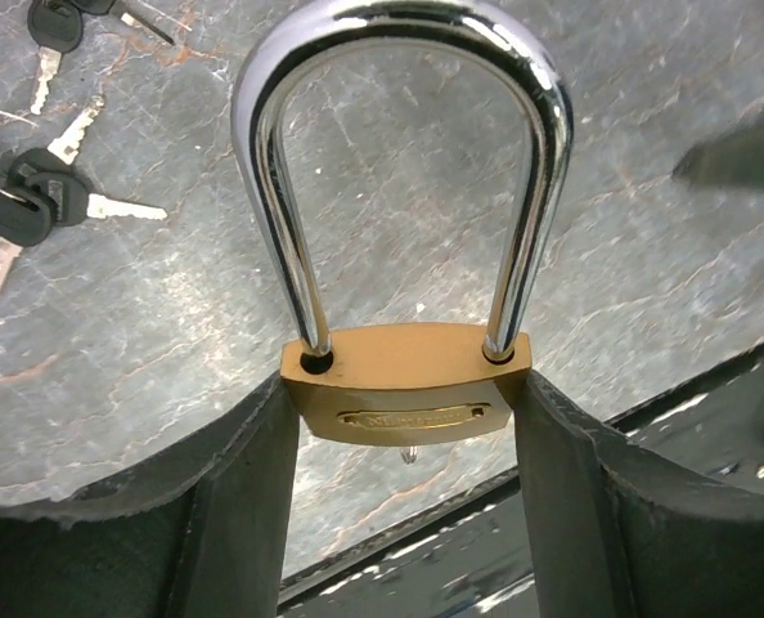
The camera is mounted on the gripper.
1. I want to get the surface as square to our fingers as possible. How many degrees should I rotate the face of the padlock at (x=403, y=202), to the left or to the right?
turn it 15° to the left
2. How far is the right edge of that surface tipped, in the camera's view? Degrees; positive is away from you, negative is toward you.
11
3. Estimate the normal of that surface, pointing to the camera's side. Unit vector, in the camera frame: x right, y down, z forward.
(0.15, 0.19, -0.97)
